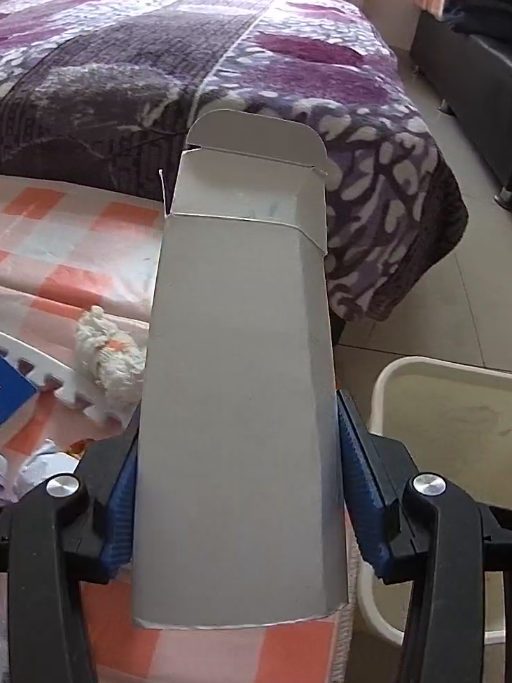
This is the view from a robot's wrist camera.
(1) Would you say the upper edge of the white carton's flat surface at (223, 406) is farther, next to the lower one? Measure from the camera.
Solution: Yes.
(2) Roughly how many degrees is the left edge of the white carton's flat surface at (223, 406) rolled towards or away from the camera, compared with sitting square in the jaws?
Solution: 4 degrees towards the camera.
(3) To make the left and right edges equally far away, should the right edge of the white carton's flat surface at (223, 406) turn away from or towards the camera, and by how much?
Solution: Turn it 2 degrees towards the camera.
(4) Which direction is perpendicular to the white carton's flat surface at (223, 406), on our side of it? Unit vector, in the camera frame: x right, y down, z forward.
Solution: x=0.10, y=-0.46, z=-0.88
